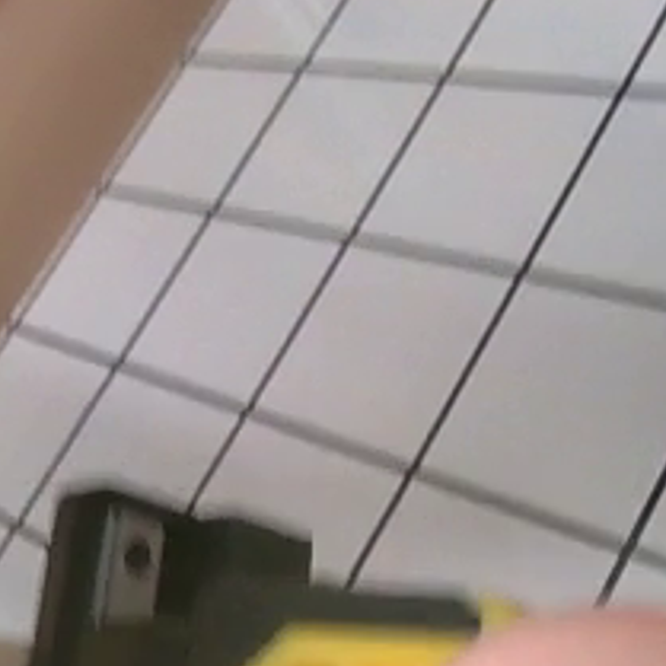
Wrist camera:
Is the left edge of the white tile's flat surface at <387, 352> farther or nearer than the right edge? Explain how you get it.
Normal (right, down, forward): x=-0.48, y=-0.52, z=-0.71
Result: farther
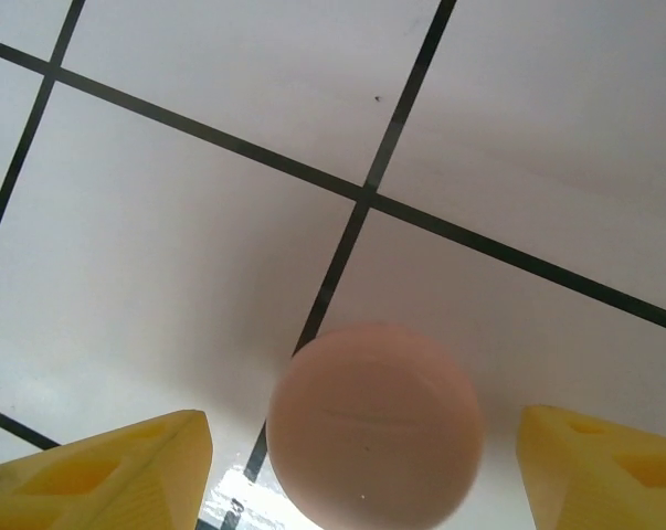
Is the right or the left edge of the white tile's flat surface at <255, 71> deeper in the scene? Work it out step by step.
Normal (right, down, forward): x=-0.18, y=-0.02, z=-0.98
Result: left
